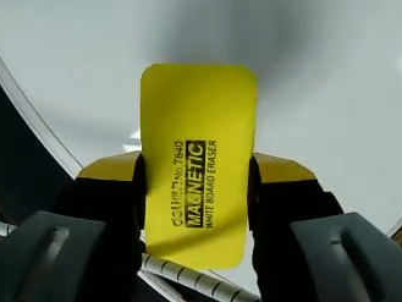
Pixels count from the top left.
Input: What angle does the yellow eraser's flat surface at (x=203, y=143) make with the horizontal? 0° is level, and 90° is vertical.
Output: 12°
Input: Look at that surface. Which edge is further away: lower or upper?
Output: lower
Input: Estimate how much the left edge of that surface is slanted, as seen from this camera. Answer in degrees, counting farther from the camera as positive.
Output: -4
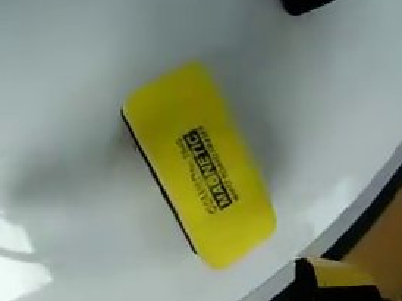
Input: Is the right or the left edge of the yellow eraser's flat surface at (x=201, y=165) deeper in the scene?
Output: right
